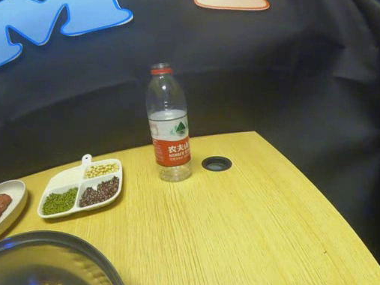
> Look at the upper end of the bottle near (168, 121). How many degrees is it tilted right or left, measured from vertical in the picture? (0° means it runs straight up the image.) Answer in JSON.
{"direction": "left", "degrees": 6}
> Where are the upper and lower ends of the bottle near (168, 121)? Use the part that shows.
(162, 63) and (174, 181)
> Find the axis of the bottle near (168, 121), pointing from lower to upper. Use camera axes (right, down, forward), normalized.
x=-0.05, y=-0.98, z=-0.17
